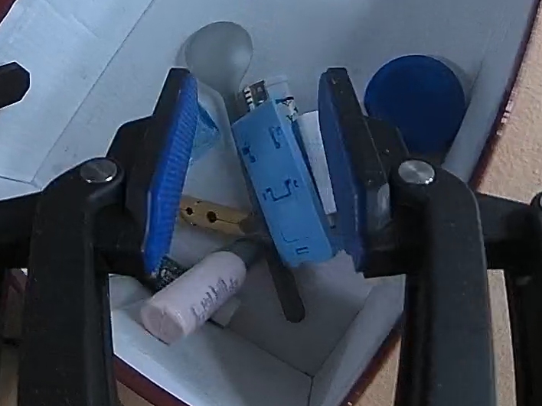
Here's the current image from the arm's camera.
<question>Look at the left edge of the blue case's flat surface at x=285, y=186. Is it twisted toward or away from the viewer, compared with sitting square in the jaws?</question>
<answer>Away.</answer>
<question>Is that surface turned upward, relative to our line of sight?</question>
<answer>No.</answer>
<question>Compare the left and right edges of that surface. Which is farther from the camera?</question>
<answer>Left.</answer>
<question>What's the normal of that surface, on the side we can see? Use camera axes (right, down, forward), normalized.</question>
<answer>[-0.77, 0.24, -0.60]</answer>
